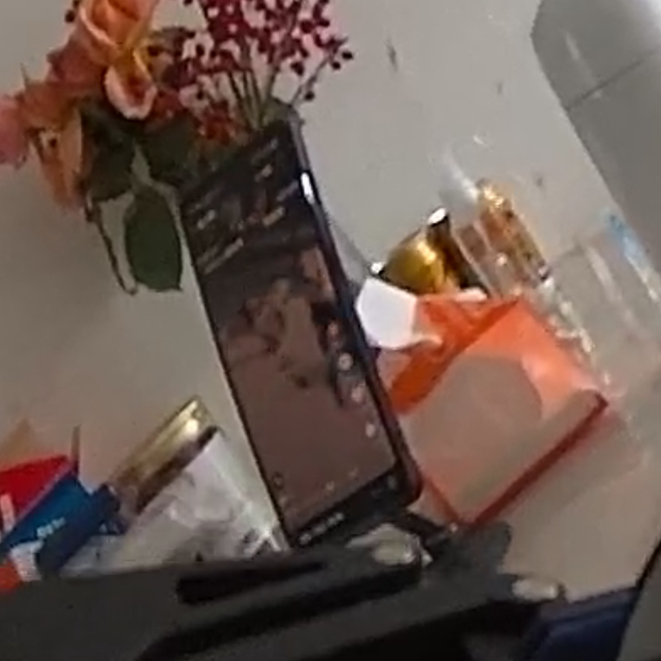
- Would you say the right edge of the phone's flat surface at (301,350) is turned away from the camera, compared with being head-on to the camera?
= no
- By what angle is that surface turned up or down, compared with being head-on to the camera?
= 3° down
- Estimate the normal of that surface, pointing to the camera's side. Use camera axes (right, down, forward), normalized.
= x=-0.57, y=0.02, z=-0.82
